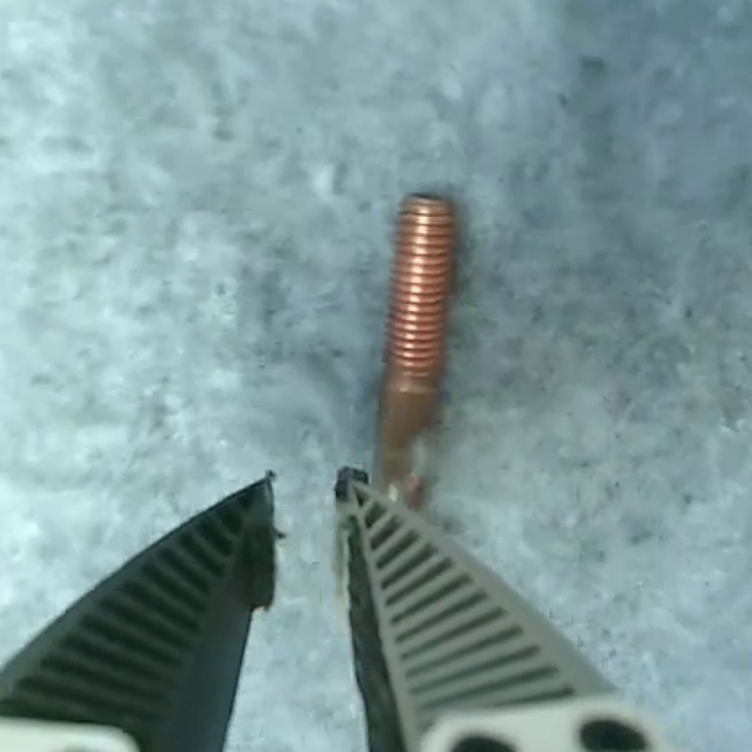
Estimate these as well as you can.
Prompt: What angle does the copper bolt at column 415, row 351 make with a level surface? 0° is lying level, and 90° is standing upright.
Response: 0 degrees

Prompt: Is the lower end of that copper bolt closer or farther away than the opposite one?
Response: farther away

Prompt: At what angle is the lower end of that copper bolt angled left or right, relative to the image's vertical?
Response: 6 degrees left

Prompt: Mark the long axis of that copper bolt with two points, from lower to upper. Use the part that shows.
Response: column 400, row 505 and column 430, row 196

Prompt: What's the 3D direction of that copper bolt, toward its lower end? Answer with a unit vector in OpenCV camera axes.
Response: (-0.07, 0.89, 0.45)

